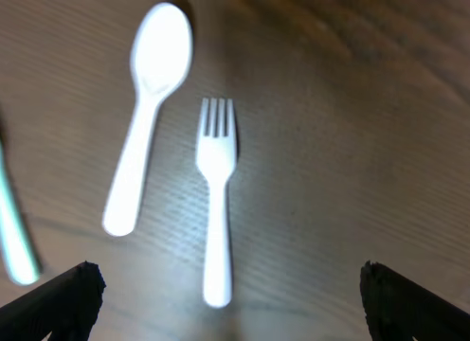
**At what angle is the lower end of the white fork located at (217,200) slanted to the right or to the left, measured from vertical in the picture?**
1° right

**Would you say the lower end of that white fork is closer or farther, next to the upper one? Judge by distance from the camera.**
farther

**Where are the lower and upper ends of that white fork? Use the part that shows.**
(218,307) and (216,98)

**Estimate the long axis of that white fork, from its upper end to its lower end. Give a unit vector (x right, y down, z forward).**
(-0.01, 0.93, 0.36)

